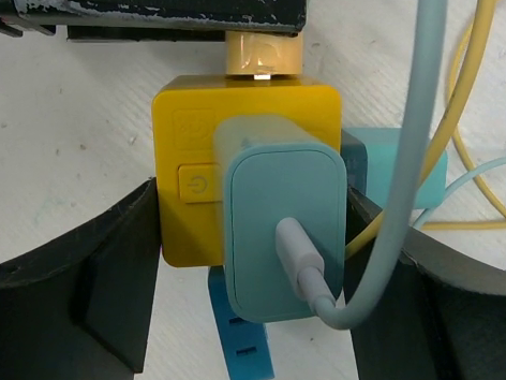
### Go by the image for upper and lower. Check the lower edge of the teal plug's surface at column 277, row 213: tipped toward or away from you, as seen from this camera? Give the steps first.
Normal (right, down, forward): [0.13, 0.28, -0.95]
Result: away from me

